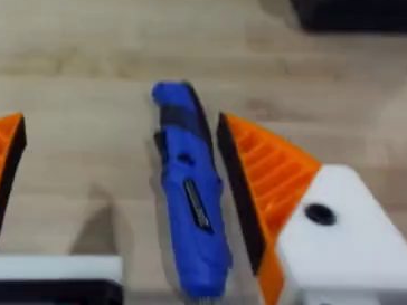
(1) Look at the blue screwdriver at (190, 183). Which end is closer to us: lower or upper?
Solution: the lower end
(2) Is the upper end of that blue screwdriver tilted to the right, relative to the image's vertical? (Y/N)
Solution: N
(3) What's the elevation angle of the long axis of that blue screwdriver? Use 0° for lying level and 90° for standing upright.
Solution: 2°
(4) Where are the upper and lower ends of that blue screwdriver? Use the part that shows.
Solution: (175, 79) and (206, 300)
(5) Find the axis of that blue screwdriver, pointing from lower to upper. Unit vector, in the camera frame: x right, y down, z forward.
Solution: [-0.14, -0.91, 0.39]
